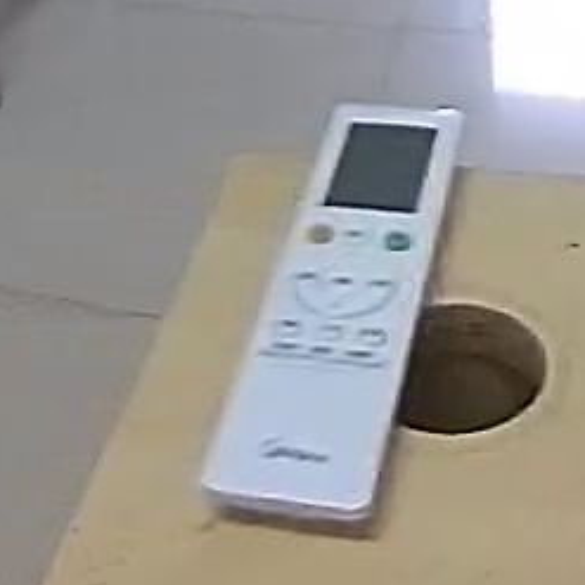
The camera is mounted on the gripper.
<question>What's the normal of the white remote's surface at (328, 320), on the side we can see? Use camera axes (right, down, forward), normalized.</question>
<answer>(-0.06, -0.71, -0.70)</answer>
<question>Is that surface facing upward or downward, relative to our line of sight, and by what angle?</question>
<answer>upward by 44 degrees</answer>
